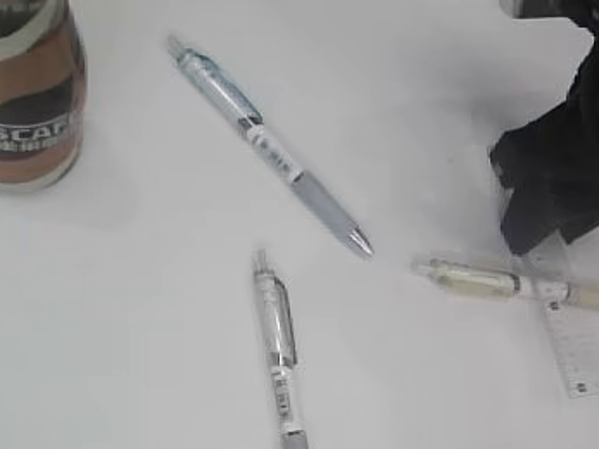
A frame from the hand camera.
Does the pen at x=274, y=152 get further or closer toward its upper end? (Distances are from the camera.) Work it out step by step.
Ends: upper x=169, y=35; lower x=369, y=257
Axis, lower to upper (right, down, forward): [-0.68, -0.73, 0.09]
Result: Further.

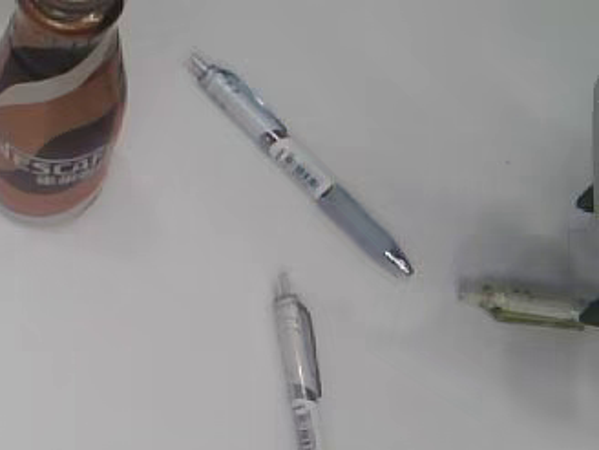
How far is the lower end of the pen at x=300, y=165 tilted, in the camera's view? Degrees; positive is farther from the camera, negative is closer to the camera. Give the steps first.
Ends: lower x=409, y=277; upper x=192, y=53
Axis, upper to lower (right, down, forward): [0.68, 0.73, -0.08]
Result: -7

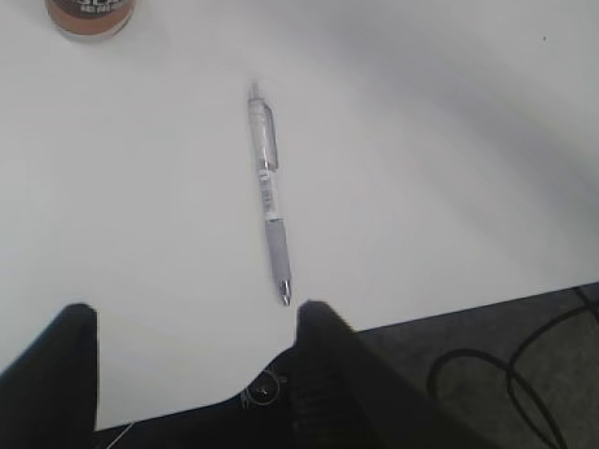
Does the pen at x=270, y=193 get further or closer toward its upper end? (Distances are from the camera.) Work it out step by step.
Ends: upper x=256, y=83; lower x=284, y=305
Axis, lower to upper (right, down, forward): [-0.12, -0.99, 0.11]
Result: Further.

